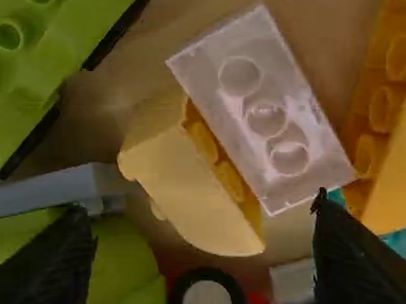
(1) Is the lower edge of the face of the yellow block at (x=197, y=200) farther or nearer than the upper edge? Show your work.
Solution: Normal (right, down, forward): (0.00, 0.52, -0.85)
Result: Farther
